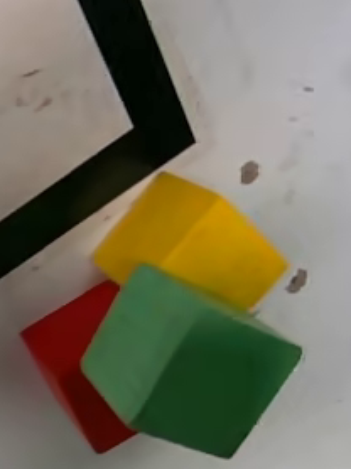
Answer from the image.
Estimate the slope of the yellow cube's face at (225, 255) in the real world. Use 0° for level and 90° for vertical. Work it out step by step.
Normal (right, down, forward): [0.52, 0.19, -0.84]
Up: [0.49, 0.27, -0.83]
Result: 5°

